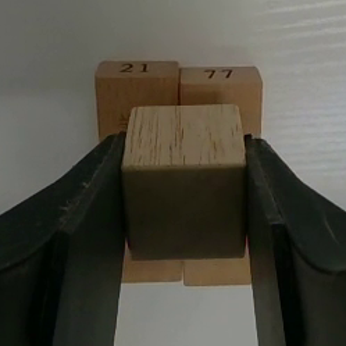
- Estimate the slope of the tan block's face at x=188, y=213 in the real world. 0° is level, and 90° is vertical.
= 6°
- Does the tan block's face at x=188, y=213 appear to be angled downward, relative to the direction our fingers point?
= no
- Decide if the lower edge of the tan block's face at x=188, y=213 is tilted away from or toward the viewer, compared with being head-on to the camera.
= away
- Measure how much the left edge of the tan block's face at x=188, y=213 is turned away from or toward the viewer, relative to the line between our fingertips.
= 0°
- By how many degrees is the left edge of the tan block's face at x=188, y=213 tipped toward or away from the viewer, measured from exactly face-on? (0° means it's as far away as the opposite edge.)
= 2° away
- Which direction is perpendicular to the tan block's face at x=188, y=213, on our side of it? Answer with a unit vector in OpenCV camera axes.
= x=-0.05, y=0.59, z=-0.80
